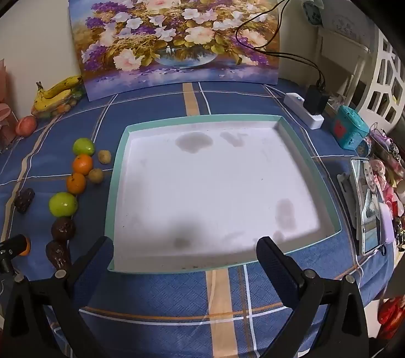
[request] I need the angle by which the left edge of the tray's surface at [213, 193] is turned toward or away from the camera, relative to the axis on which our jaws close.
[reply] Away by 4°
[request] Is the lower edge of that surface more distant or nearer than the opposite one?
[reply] Nearer
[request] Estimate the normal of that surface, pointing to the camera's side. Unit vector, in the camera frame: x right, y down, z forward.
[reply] x=0.02, y=-0.56, z=-0.83
